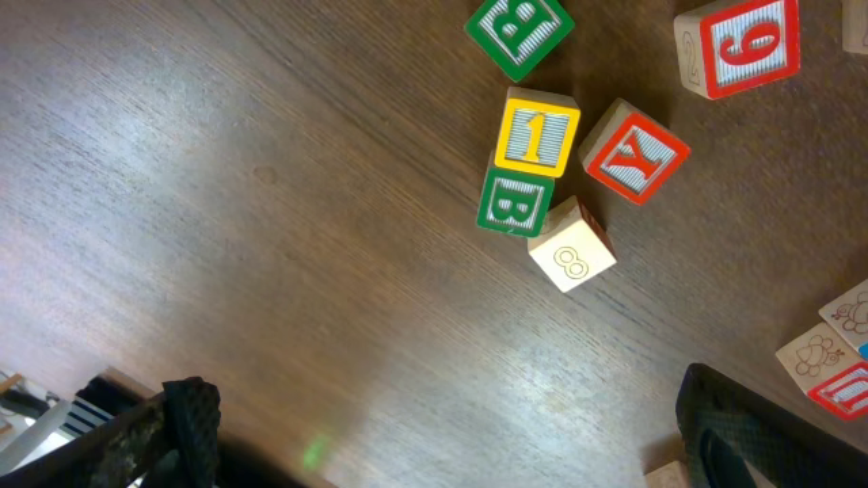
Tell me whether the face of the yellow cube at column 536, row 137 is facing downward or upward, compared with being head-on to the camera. down
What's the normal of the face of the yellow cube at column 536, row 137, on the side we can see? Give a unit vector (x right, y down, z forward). x=-0.15, y=0.46, z=-0.88
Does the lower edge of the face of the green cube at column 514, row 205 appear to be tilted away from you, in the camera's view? yes
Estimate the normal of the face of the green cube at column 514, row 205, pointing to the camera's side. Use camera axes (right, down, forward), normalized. x=-0.20, y=0.47, z=-0.86
